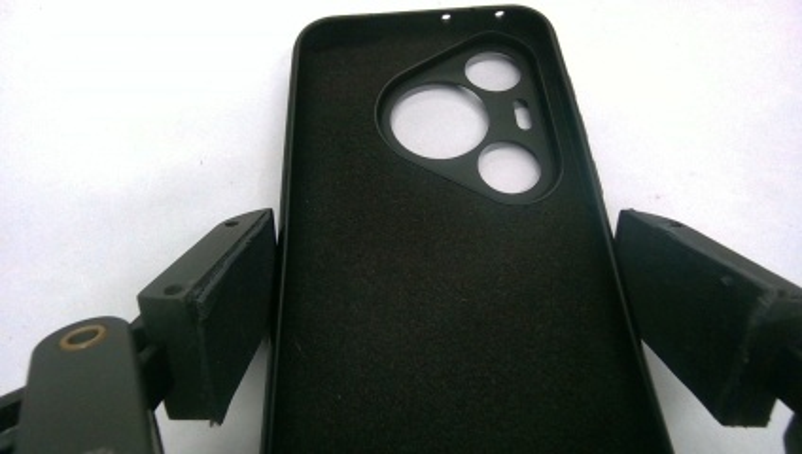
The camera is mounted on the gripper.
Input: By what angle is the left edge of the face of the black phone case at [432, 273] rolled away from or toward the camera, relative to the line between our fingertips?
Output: Away from the camera by 1°.
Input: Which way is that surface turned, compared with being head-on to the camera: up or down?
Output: Up.
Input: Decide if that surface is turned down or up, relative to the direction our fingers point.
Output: Up.
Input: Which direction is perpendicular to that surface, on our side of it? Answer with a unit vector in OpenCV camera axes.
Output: x=-0.02, y=-0.43, z=-0.90
